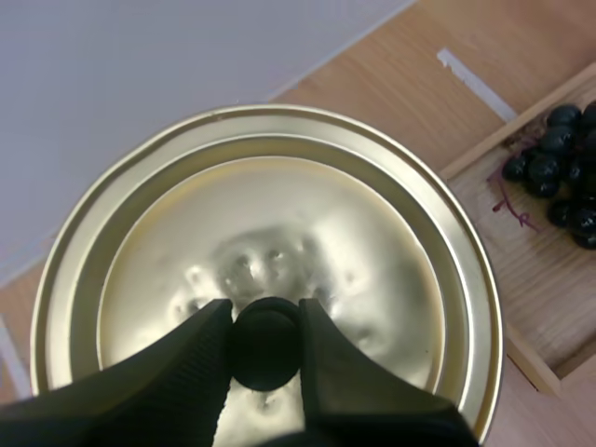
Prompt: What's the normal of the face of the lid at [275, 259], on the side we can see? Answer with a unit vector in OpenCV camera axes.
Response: x=-0.03, y=-0.11, z=-0.99

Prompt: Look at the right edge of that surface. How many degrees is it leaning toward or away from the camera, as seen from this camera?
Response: toward by 5°

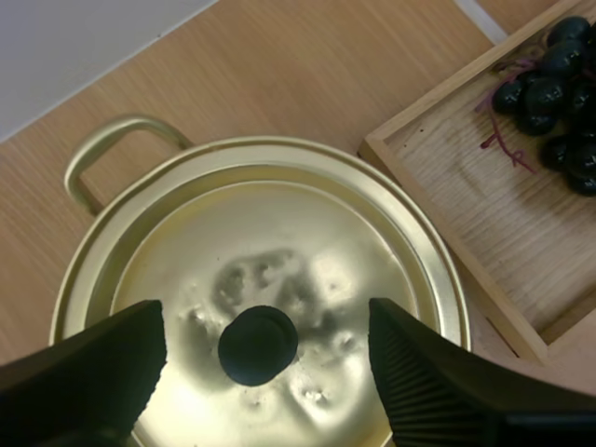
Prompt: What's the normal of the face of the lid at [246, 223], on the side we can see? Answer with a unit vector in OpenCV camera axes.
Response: x=-0.02, y=-0.22, z=-0.97

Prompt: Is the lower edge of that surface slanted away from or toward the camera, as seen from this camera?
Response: toward

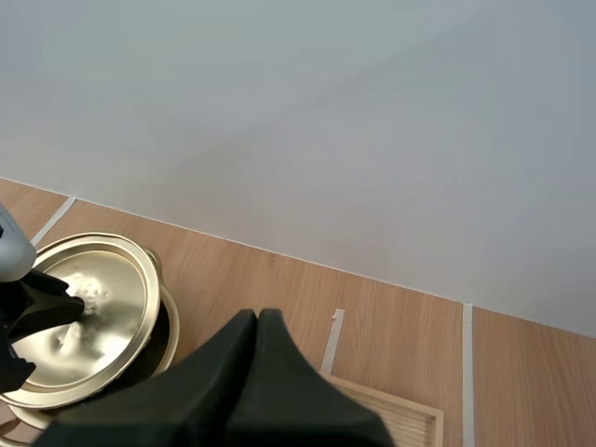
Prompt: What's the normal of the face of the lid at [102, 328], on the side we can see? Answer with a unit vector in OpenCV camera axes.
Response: x=-0.07, y=-0.46, z=-0.89

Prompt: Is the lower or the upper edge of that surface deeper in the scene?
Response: upper

